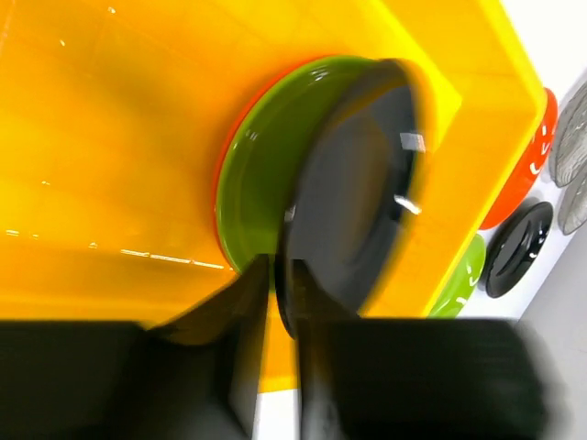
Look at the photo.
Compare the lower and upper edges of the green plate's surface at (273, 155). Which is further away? lower
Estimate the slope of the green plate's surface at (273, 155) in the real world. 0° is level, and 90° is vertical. 3°
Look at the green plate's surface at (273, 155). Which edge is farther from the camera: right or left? right
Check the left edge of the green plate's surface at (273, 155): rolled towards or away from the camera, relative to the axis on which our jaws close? towards
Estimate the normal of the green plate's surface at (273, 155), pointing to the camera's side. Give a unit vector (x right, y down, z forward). [0.58, 0.44, -0.69]
